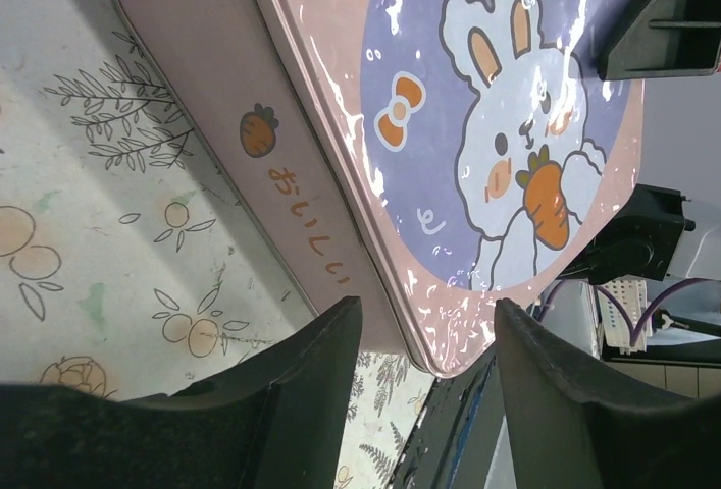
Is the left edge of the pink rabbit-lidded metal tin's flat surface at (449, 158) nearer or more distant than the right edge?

nearer

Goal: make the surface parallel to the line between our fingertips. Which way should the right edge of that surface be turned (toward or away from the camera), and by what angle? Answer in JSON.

{"turn": "toward", "degrees": 43}

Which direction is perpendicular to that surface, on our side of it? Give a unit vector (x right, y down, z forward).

(0.56, 0.19, -0.80)

